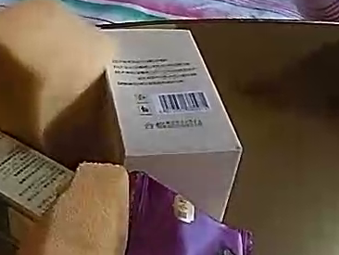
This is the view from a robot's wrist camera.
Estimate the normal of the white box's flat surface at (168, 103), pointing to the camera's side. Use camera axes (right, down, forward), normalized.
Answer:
(0.10, -0.76, -0.65)
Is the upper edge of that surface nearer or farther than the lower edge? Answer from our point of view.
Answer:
farther
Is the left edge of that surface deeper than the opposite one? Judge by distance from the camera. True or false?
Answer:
false
